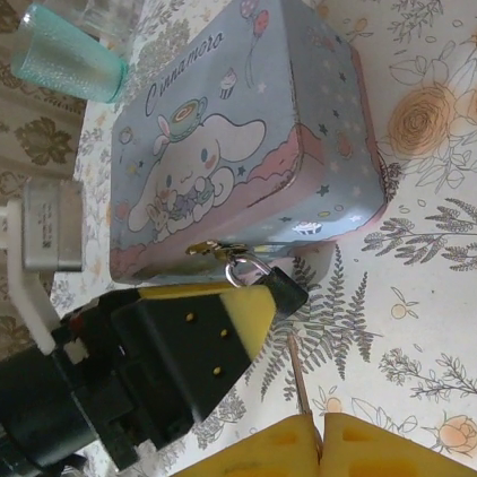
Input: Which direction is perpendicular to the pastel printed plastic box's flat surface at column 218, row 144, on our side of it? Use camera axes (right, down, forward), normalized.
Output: x=-0.76, y=-0.19, z=-0.62
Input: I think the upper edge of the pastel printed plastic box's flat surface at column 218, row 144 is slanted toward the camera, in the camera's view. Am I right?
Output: nope
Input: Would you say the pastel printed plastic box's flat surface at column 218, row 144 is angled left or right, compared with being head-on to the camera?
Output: left
